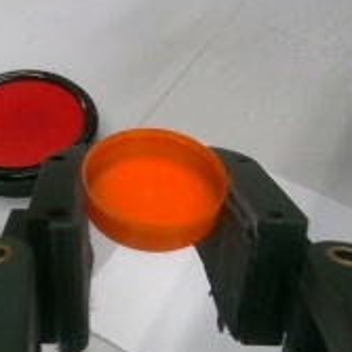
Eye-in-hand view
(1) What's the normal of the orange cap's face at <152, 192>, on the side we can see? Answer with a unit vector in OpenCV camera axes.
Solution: [0.10, -0.66, -0.74]
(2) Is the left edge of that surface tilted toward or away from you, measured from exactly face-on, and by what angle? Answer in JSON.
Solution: {"direction": "toward", "degrees": 4}
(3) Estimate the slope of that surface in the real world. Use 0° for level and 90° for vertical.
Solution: 3°
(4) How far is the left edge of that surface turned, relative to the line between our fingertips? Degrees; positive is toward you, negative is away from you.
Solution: -1
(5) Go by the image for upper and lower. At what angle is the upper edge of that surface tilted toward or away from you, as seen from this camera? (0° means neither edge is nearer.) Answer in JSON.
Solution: {"direction": "away", "degrees": 39}
